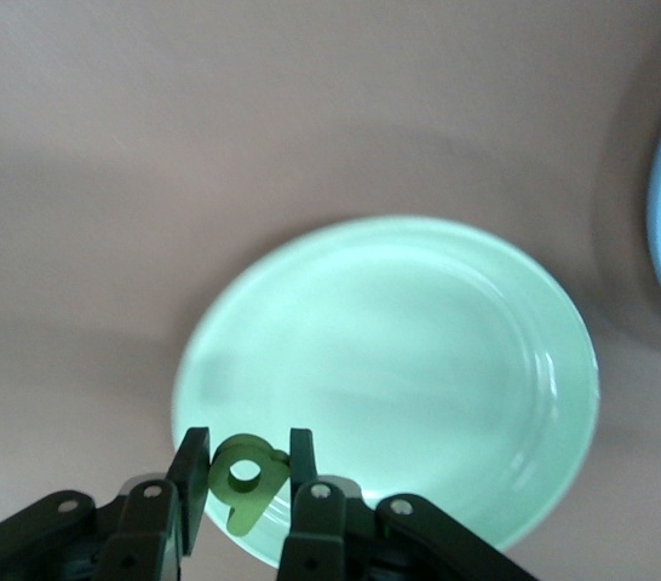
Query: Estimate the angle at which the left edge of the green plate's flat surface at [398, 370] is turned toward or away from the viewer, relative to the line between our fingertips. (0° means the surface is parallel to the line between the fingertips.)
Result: 0 deg.
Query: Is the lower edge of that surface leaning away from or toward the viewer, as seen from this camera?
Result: Away.
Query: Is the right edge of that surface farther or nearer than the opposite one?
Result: Farther.
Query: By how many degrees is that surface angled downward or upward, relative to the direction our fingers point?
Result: 13 deg down.
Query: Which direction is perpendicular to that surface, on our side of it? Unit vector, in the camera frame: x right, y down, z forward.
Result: [0.11, 0.31, -0.95]
